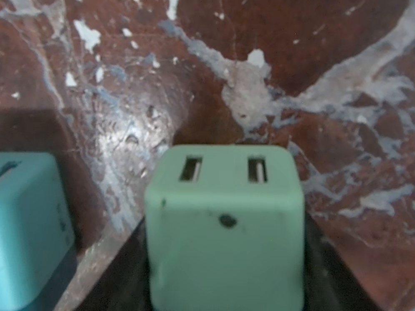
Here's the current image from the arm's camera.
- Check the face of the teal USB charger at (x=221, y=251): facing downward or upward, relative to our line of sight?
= Downward.
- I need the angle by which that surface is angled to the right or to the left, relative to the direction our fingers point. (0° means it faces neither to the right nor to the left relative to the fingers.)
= To the left by 3°.
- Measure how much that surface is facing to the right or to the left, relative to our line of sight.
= To the left by 4°.
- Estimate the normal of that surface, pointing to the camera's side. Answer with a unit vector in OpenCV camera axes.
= (-0.09, 0.45, -0.89)
